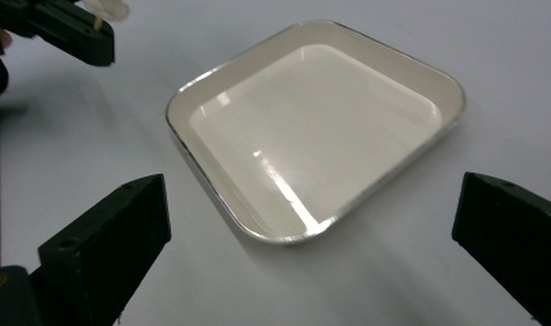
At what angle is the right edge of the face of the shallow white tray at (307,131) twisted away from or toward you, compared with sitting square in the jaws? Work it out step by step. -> Normal (right, down, forward): [-0.20, -0.60, -0.78]
Line between the fingertips: [1.00, 0.01, -0.02]
Result: 11 degrees toward.
